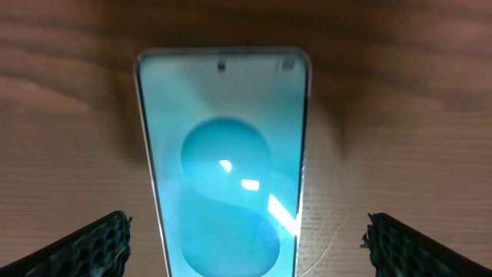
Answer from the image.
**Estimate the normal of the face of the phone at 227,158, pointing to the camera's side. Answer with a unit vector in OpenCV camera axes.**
x=-0.02, y=0.33, z=-0.94

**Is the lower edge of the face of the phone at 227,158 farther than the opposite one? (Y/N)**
Y

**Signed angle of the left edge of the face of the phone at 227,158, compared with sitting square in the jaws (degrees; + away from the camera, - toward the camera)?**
0

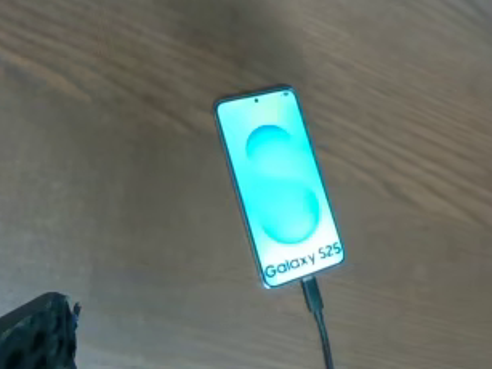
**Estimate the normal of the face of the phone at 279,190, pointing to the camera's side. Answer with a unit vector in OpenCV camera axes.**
x=0.24, y=-0.16, z=-0.96

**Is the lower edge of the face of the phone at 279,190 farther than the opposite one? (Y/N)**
N

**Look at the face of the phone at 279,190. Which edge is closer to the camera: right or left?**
Left

